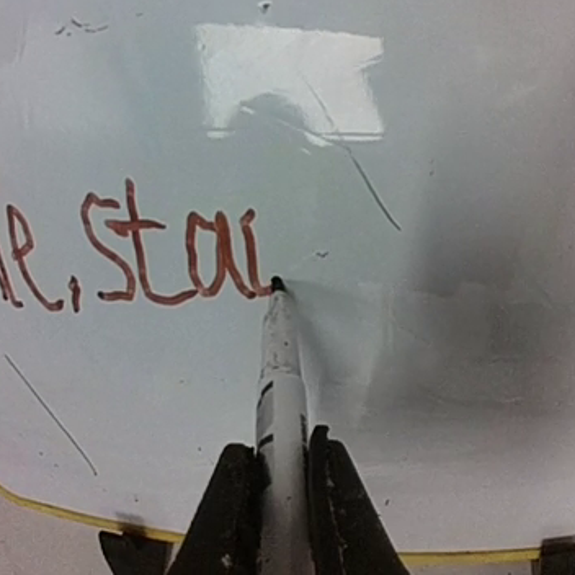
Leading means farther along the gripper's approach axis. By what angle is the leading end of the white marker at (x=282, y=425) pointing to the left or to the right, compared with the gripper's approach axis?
left by 1°

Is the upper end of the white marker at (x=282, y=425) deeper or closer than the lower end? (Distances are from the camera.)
deeper

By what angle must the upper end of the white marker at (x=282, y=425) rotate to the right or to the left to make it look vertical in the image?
turn it right by 1°

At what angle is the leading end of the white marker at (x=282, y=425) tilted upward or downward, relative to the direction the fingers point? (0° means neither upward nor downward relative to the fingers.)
down by 13°

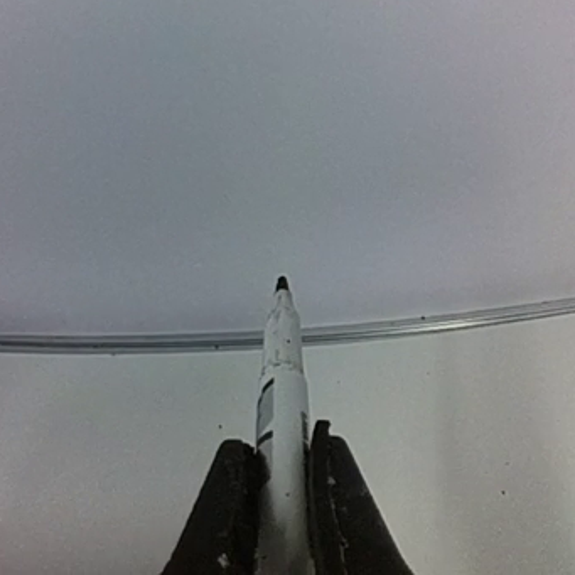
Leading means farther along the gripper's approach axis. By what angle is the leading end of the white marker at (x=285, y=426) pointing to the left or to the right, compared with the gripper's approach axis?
right by 1°

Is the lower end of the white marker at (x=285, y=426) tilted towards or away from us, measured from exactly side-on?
towards

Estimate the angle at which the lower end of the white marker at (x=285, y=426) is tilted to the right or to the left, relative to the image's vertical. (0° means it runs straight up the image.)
left by 1°

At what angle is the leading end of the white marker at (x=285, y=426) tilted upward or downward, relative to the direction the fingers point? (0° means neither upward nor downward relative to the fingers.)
down by 7°

